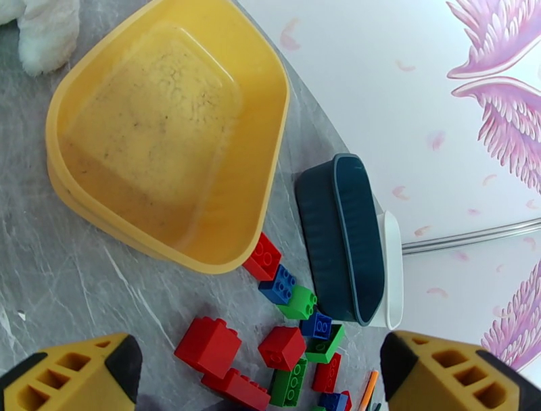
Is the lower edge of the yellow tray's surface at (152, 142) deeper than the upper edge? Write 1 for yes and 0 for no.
0
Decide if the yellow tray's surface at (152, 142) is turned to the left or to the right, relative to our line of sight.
to the right
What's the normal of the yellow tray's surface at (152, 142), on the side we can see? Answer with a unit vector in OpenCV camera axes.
(0.80, -0.17, -0.58)
